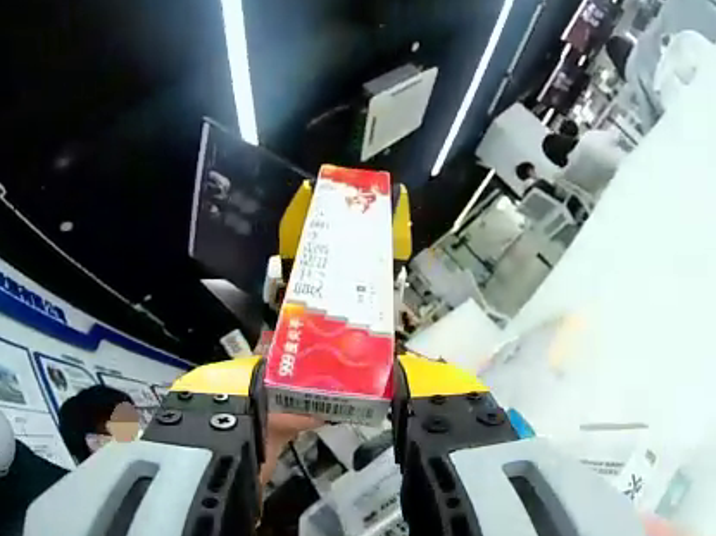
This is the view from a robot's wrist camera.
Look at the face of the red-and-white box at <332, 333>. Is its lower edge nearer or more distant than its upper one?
Nearer
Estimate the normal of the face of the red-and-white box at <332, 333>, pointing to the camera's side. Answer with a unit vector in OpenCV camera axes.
x=0.07, y=-0.73, z=-0.68
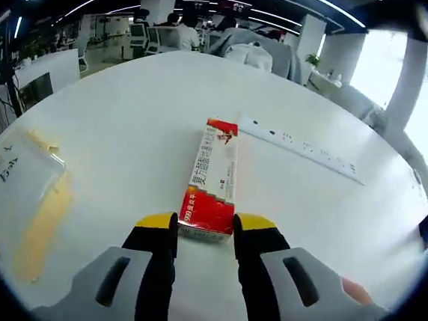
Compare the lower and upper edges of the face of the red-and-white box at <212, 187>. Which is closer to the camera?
The lower edge
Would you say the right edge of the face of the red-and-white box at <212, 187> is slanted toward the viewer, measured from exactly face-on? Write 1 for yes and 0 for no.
0
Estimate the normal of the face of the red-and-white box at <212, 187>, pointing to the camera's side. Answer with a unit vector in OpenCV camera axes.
x=0.21, y=-0.67, z=-0.71
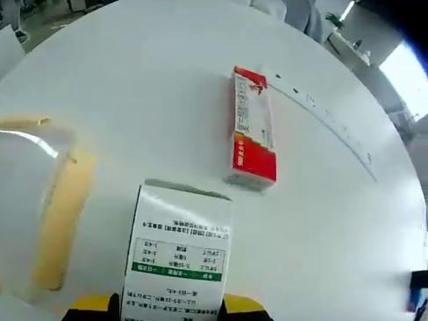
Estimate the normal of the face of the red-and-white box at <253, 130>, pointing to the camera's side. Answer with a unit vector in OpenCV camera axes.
x=0.29, y=-0.44, z=-0.85
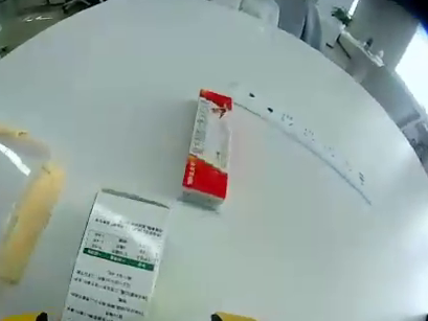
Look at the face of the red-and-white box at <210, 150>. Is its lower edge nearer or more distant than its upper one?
Nearer
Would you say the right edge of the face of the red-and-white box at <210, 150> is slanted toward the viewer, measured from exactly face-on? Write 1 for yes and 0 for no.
0
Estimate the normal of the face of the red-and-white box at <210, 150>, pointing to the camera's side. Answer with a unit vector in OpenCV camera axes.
x=0.32, y=-0.56, z=-0.77
